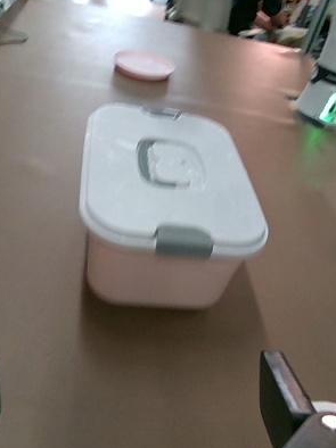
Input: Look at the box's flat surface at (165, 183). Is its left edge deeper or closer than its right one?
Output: Closer.
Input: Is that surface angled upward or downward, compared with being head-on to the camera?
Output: Upward.
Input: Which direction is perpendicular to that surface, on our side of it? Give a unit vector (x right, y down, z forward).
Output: [0.22, -0.75, -0.63]
